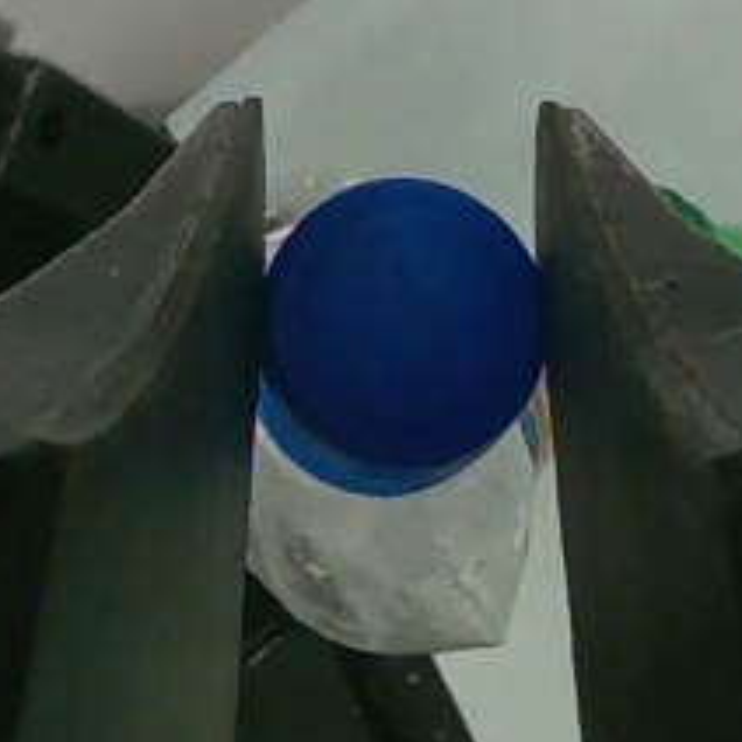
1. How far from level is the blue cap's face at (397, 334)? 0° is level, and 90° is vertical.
43 degrees
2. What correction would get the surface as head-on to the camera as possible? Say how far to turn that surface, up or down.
Turn it down by 11 degrees
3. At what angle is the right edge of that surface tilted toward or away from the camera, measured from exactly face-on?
Away from the camera by 6 degrees
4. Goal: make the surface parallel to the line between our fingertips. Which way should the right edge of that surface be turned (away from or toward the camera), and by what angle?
Turn it toward the camera by 8 degrees
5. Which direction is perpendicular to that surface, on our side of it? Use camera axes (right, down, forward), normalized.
[0.09, -0.17, -0.98]
